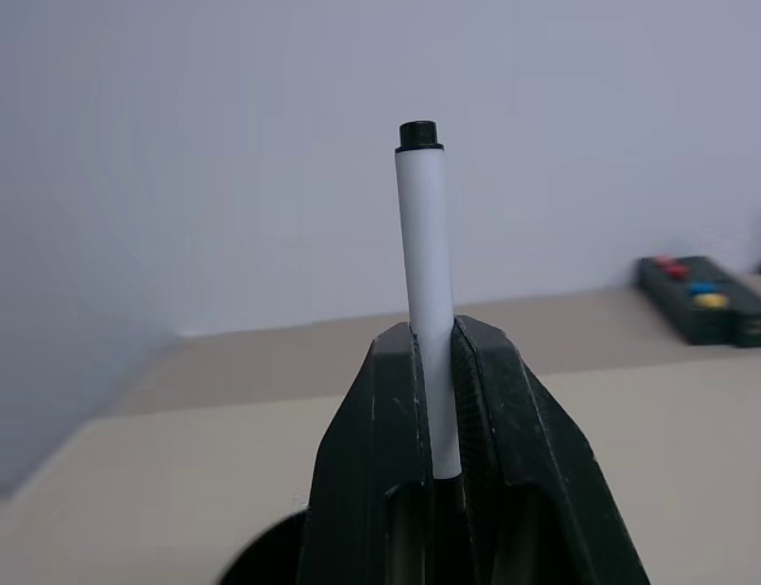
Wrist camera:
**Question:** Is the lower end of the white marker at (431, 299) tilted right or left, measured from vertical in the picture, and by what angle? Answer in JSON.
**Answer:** {"direction": "right", "degrees": 5}

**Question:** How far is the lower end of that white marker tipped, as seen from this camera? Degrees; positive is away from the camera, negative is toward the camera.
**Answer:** 6

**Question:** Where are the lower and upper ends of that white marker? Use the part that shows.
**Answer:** (447, 478) and (415, 121)

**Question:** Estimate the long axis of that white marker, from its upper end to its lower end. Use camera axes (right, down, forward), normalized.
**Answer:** [0.09, 0.99, 0.06]

